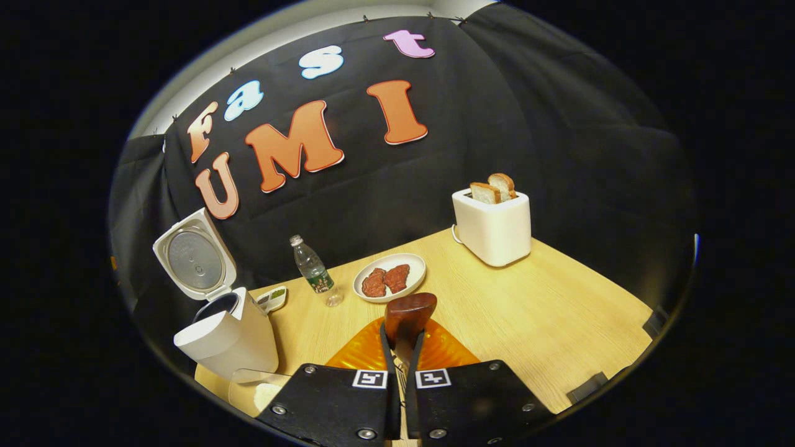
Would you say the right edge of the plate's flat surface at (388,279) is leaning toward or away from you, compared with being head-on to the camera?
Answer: toward
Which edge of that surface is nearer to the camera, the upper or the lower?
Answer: lower
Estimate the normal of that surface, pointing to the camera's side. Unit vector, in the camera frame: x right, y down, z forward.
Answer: (-0.36, -0.87, -0.33)
